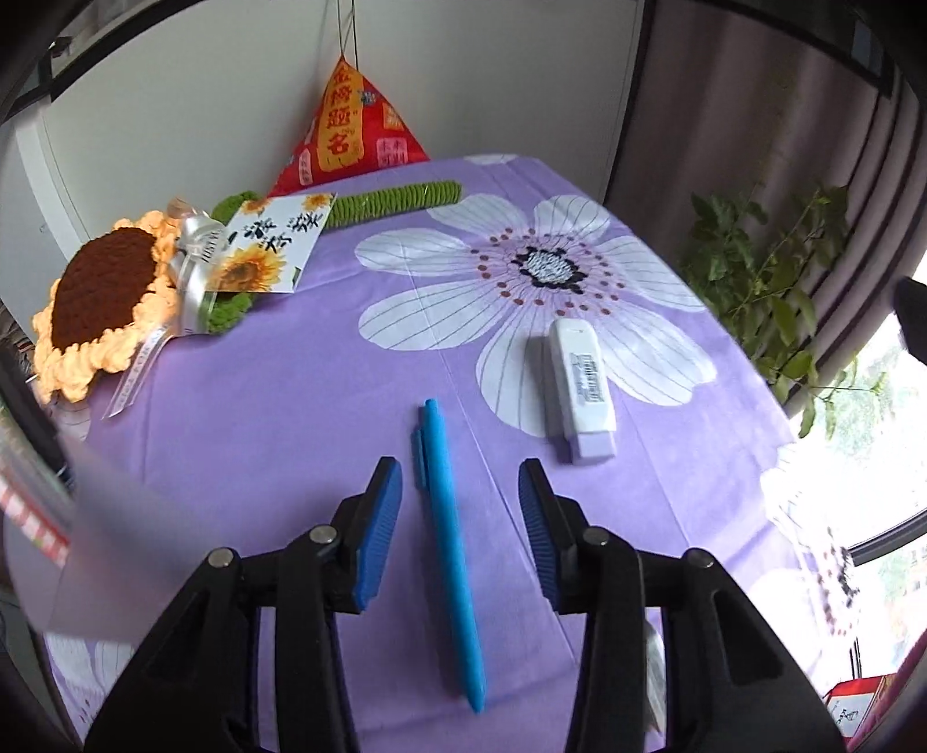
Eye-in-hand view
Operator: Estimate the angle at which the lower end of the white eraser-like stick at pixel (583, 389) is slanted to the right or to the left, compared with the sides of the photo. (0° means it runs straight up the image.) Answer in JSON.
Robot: {"direction": "right", "degrees": 9}
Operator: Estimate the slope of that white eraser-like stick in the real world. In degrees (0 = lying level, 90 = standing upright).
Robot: 7 degrees
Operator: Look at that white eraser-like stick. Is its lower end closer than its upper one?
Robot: yes
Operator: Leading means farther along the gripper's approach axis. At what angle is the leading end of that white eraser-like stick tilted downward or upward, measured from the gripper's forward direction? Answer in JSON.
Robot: {"direction": "up", "degrees": 48}
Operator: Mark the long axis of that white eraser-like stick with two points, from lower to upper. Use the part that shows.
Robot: (593, 462) and (569, 316)
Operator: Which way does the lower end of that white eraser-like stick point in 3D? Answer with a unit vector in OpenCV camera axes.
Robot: (0.01, 0.89, -0.46)
